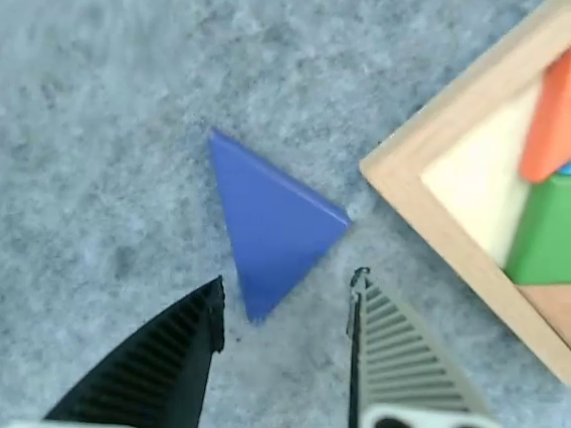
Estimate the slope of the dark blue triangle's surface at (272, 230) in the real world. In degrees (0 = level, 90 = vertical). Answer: 2 deg
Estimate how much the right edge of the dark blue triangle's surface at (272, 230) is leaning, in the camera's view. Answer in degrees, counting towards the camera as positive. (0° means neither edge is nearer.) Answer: -5
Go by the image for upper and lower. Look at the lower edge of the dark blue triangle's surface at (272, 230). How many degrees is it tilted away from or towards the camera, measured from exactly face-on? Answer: 28 deg away
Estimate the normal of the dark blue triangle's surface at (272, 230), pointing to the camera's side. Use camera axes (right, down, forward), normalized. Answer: x=0.10, y=0.44, z=-0.89
